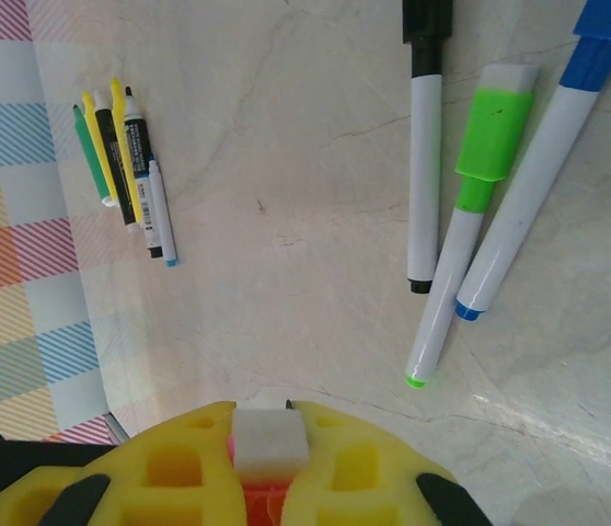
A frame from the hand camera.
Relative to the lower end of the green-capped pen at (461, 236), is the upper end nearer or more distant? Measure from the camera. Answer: Nearer.
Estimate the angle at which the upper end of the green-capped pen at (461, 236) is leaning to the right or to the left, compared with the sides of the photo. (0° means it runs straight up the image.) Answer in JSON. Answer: {"direction": "right", "degrees": 17}
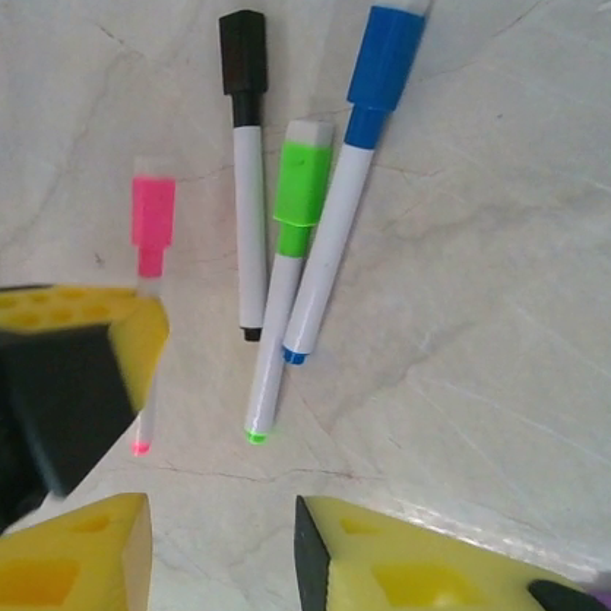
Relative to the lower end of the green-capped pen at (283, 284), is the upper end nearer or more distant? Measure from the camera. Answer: Nearer.
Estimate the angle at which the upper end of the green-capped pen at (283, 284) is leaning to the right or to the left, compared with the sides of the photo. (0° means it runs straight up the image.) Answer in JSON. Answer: {"direction": "right", "degrees": 11}
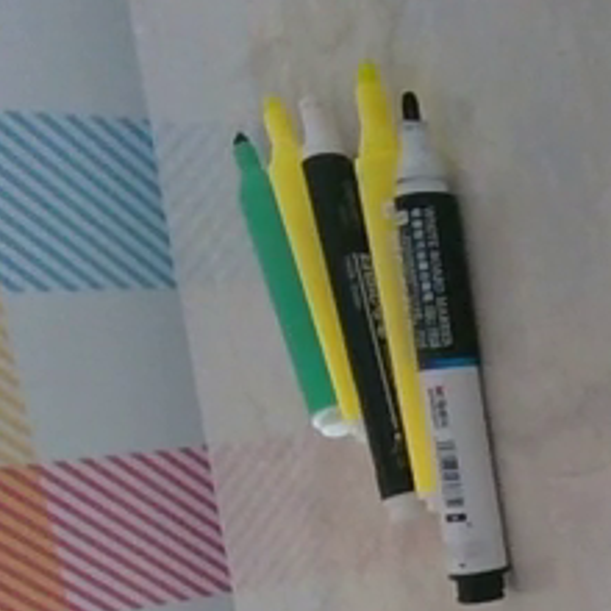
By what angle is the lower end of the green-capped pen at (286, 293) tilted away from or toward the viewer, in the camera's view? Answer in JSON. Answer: {"direction": "toward", "degrees": 33}
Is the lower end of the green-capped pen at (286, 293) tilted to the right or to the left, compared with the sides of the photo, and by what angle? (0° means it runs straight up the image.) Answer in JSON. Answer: {"direction": "right", "degrees": 18}
